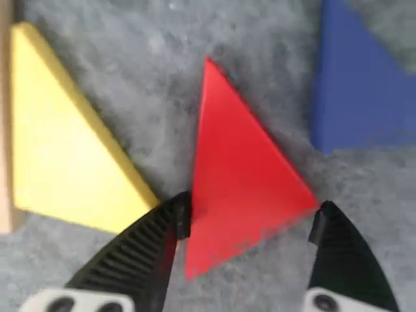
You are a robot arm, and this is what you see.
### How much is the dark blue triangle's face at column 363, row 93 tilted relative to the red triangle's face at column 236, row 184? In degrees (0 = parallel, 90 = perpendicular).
2°

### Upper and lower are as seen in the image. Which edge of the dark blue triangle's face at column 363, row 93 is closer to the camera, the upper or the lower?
upper

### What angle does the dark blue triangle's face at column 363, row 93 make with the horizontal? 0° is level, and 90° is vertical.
4°

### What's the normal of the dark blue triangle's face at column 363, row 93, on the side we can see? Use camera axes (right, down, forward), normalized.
x=-0.01, y=0.36, z=-0.93

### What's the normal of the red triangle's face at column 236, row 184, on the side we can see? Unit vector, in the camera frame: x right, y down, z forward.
x=-0.03, y=0.39, z=-0.92

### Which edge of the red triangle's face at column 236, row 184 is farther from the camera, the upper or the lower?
lower

